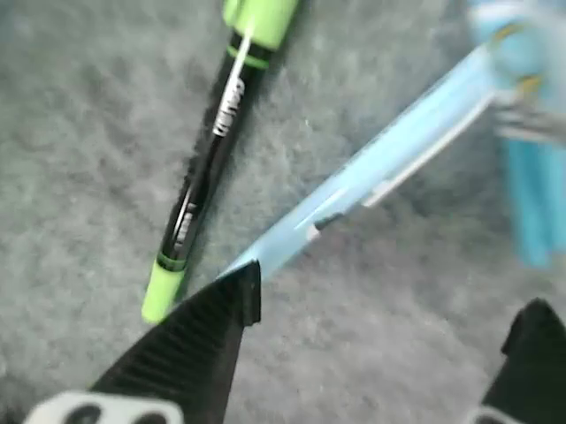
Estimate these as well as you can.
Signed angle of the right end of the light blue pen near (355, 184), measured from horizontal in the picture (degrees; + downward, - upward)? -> -38
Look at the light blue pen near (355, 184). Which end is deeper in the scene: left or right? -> the left end
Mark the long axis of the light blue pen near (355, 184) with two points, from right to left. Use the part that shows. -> (501, 69) and (229, 283)
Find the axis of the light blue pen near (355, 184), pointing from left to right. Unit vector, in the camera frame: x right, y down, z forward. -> (0.72, -0.59, -0.35)
